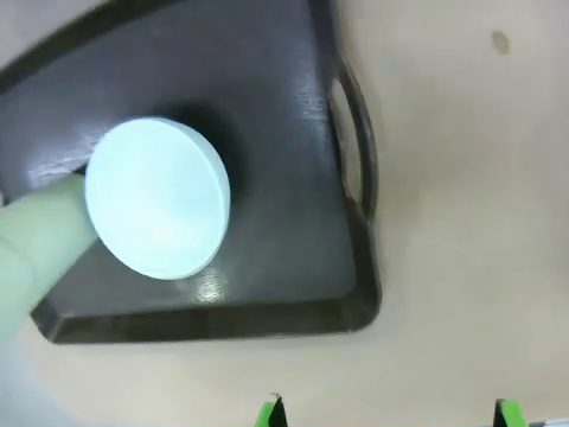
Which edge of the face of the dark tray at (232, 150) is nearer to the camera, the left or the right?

the right edge

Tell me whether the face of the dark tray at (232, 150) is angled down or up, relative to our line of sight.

down

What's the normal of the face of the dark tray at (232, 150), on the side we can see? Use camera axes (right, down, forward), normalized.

x=-0.26, y=0.37, z=-0.89

